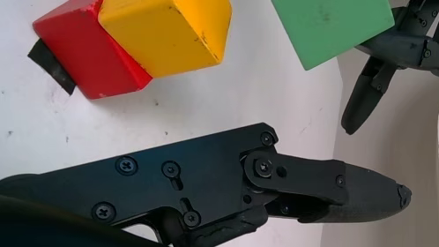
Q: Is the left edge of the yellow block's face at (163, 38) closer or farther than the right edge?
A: farther
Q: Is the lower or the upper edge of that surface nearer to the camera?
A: upper
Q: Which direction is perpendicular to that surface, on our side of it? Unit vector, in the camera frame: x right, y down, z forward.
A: [-0.26, 0.82, -0.51]
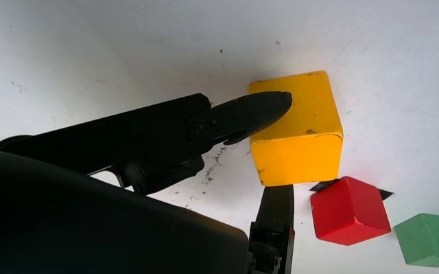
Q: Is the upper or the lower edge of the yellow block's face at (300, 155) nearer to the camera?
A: upper
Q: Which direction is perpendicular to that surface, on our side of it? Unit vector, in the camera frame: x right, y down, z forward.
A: [-0.03, 0.72, -0.69]
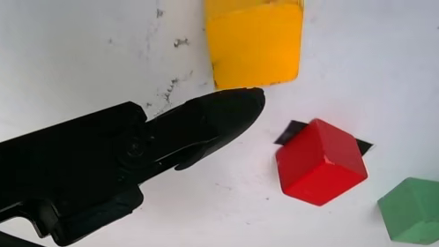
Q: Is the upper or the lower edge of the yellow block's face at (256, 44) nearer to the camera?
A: upper
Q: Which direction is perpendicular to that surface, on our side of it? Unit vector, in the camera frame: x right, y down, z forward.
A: [0.07, 0.69, -0.72]
